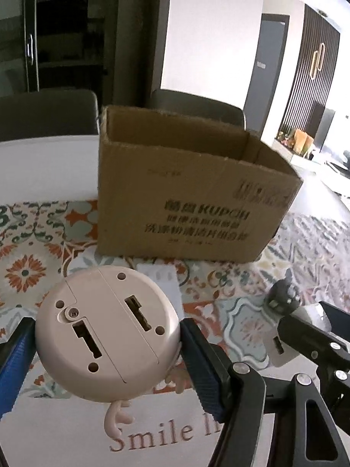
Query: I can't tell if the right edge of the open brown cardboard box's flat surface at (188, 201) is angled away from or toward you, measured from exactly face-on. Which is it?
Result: away
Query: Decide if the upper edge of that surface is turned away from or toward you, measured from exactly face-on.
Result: toward
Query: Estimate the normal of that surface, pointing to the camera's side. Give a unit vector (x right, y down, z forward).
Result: x=0.16, y=0.71, z=-0.68
